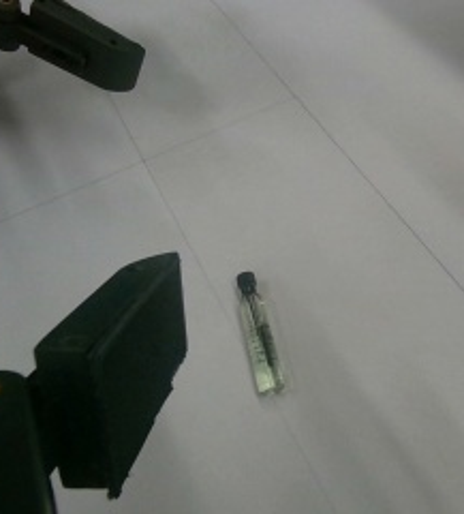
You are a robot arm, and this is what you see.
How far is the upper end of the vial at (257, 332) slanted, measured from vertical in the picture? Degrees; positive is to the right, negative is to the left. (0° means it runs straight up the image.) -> -13
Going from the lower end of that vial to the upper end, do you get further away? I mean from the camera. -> yes
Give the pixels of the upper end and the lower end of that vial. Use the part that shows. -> (243, 272) and (271, 393)
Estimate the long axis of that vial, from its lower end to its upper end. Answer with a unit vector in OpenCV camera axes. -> [-0.18, -0.84, 0.51]
